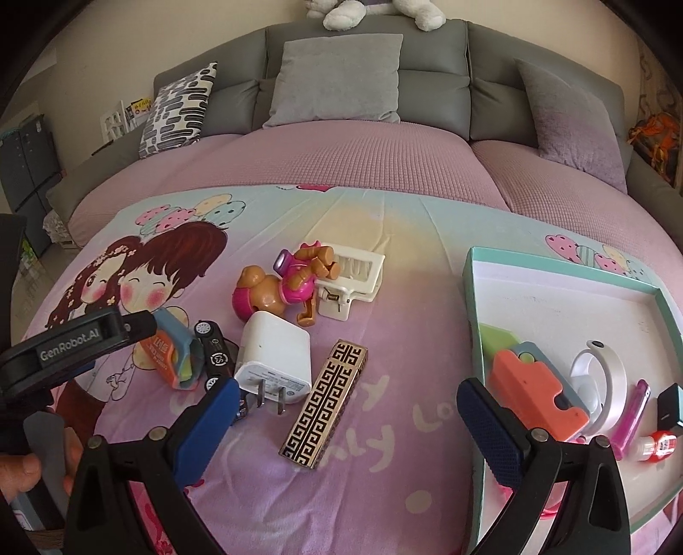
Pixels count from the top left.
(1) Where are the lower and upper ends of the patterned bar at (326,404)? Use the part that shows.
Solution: (300,465) and (352,341)
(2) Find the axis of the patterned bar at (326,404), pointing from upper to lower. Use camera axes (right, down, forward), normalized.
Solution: x=-0.36, y=0.70, z=-0.62
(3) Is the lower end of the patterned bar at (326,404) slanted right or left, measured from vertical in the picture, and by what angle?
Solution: Left by 23°
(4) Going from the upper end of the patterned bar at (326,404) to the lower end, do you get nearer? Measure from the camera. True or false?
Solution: True
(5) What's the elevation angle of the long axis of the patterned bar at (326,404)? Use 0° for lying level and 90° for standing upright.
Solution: 2°
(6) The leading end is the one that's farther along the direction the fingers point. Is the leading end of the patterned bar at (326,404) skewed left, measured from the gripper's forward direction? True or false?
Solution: False
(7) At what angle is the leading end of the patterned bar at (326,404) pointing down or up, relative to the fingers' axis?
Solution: Up by 39°
